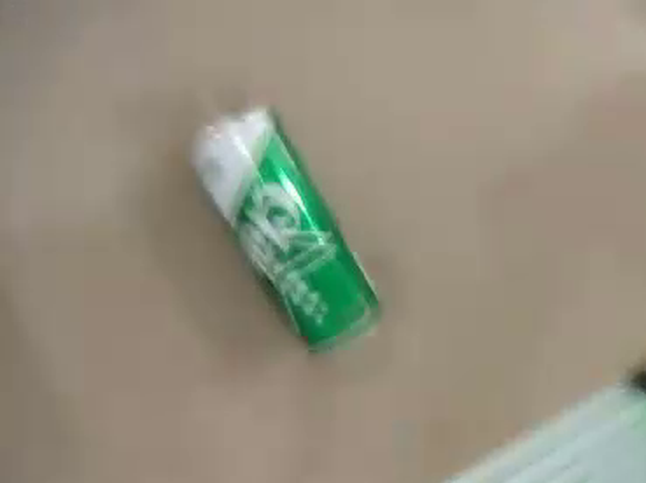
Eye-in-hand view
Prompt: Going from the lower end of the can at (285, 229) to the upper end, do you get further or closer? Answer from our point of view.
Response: Closer.

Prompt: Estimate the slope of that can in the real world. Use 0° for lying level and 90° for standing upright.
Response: 0°.

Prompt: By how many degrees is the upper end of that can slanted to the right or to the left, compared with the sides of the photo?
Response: Left by 31°.

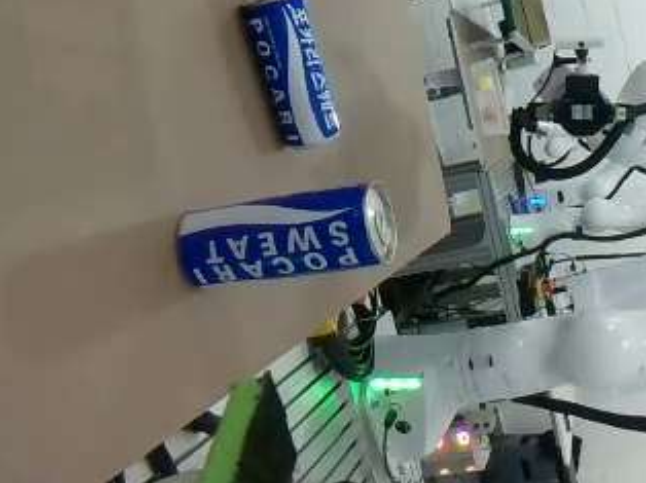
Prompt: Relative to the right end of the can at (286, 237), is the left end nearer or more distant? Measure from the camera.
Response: More distant.

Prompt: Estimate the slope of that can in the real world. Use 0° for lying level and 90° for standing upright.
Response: 90°.

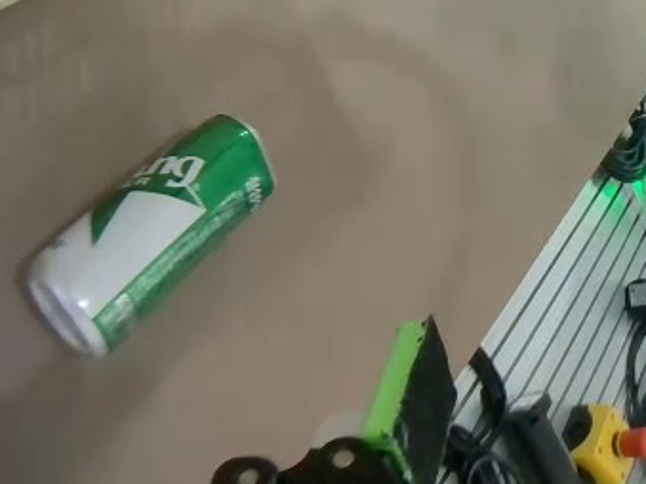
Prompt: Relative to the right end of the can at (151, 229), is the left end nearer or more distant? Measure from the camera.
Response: Nearer.

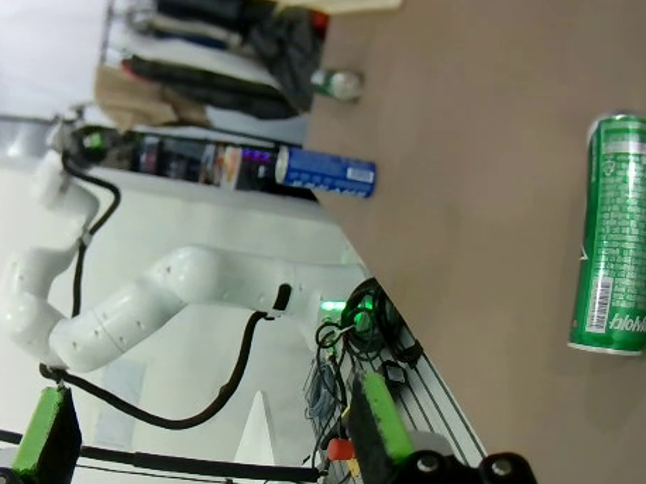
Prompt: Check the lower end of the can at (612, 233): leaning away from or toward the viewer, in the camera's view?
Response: Toward.

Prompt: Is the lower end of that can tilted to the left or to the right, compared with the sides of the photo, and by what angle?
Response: Left by 2°.

